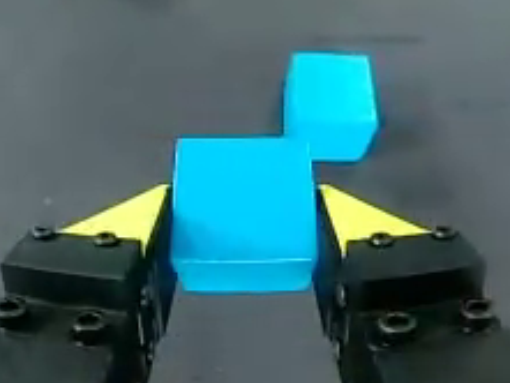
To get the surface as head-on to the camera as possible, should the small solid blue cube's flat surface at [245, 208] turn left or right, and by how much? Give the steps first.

Normal (right, down, forward): (0.01, -0.40, -0.92)
Result: turn it 1° right

